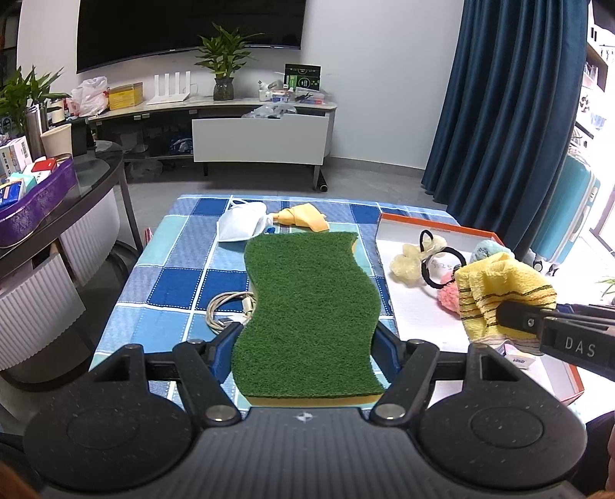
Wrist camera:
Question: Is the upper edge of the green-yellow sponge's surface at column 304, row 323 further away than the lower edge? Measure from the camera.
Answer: Yes.

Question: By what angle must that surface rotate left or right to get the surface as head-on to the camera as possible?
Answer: Turn it right by 1 degree.

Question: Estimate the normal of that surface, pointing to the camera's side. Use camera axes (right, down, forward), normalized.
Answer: [-0.01, -0.68, -0.73]

